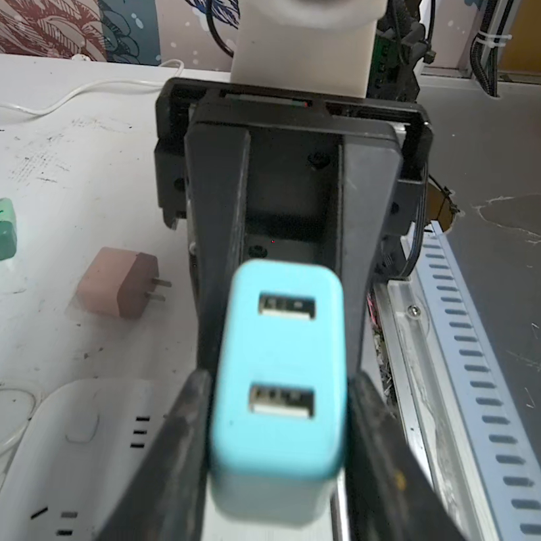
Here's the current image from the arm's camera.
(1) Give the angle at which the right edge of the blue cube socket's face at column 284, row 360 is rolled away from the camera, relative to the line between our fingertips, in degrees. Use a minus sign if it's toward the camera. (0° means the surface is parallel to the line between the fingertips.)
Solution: 3
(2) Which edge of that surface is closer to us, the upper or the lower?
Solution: the lower edge
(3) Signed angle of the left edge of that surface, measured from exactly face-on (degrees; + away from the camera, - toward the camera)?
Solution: -4
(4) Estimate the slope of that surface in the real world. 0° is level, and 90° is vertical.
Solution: 14 deg
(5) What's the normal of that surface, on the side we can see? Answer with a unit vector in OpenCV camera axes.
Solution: [0.05, -0.45, -0.89]
